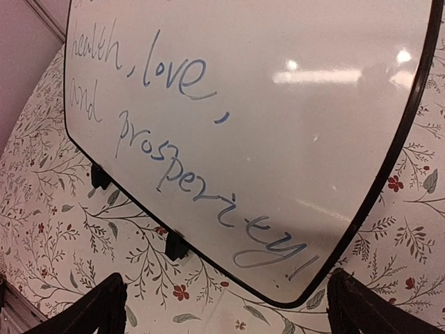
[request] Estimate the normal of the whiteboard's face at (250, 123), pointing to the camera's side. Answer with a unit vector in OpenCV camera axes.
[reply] [-0.59, 0.28, -0.76]
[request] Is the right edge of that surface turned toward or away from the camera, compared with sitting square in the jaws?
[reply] Toward the camera
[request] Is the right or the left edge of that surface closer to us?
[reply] The right edge
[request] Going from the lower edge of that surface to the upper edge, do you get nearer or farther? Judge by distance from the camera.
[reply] Nearer
